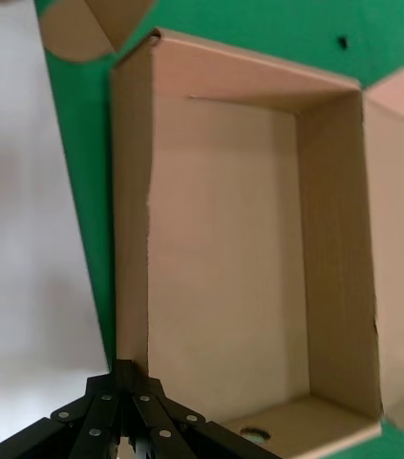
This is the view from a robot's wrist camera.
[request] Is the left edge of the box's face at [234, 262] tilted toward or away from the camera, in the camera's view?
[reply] toward the camera
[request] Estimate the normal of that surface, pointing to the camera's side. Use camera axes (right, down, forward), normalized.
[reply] [0.62, -0.04, -0.78]
